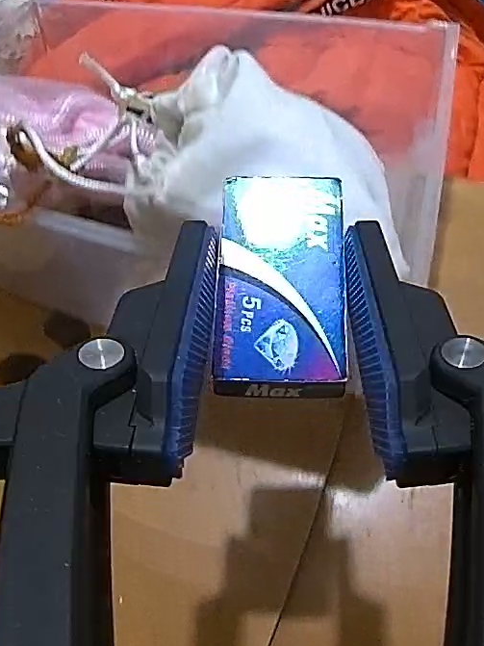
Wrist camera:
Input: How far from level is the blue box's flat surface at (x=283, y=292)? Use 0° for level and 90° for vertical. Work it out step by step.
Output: Normal (right, down, forward): (-0.06, -0.26, -0.96)
Up: (-0.11, -0.56, -0.82)
Result: 19 degrees
